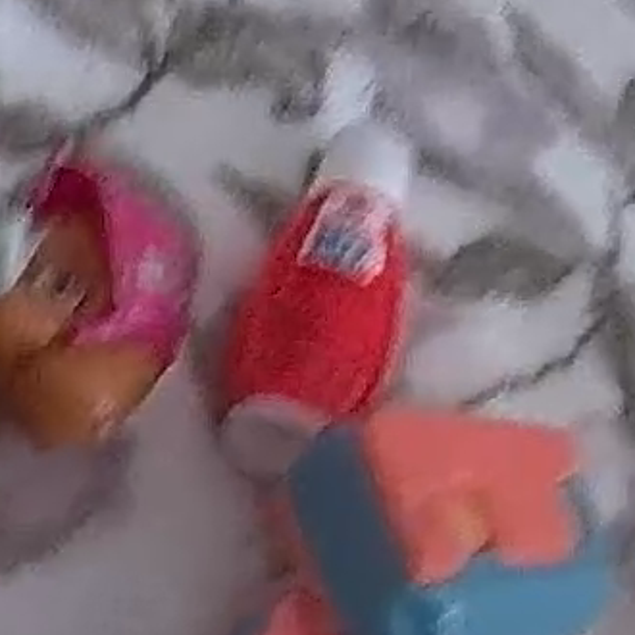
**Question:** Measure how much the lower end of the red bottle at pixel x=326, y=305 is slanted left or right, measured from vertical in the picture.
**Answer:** left by 22 degrees

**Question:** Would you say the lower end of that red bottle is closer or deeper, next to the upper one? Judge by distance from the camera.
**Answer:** closer

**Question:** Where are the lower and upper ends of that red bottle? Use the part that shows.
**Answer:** x=251, y=477 and x=394, y=131

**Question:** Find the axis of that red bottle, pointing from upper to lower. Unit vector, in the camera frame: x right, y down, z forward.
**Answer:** [-0.33, 0.74, -0.59]

